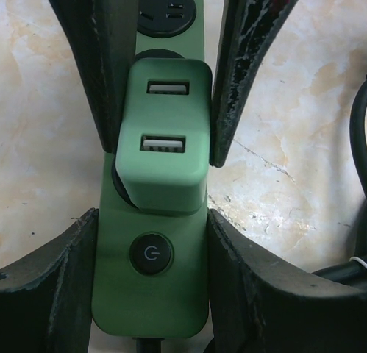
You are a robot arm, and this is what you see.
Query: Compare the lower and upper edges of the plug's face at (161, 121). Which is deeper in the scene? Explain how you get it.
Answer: Normal (right, down, forward): [0.05, -0.32, -0.95]
Result: The upper edge.
